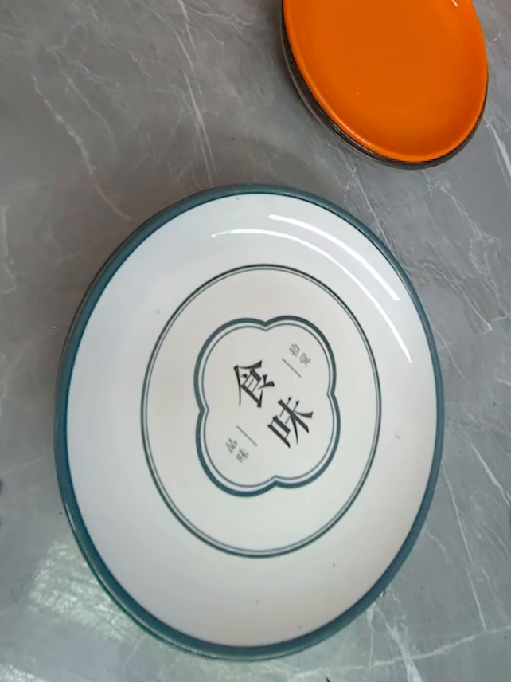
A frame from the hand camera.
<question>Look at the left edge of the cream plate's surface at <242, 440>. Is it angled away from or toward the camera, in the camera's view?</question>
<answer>Toward.</answer>
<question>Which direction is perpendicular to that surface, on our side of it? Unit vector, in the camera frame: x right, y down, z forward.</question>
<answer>[0.37, -0.02, -0.93]</answer>
